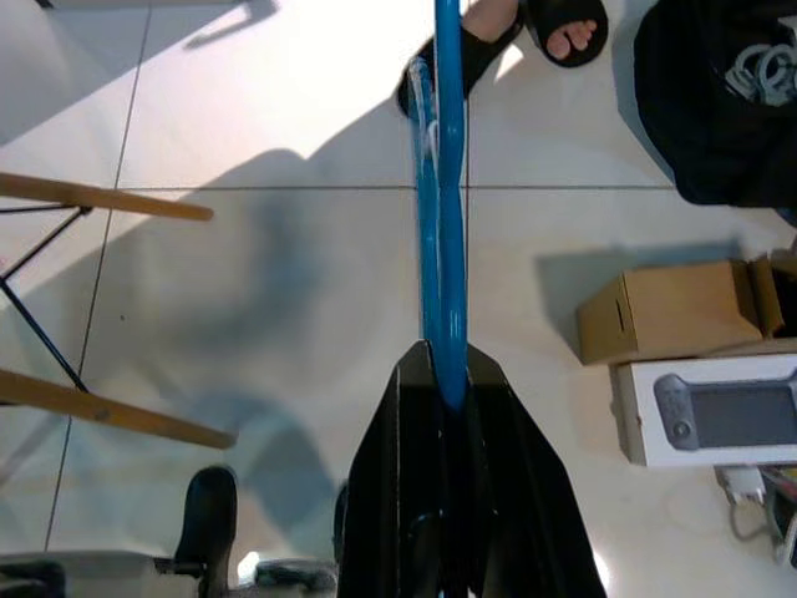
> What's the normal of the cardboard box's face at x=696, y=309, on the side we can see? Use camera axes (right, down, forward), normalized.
x=-0.20, y=-0.22, z=-0.96
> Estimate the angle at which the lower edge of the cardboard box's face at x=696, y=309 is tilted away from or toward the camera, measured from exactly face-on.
Toward by 12 deg.
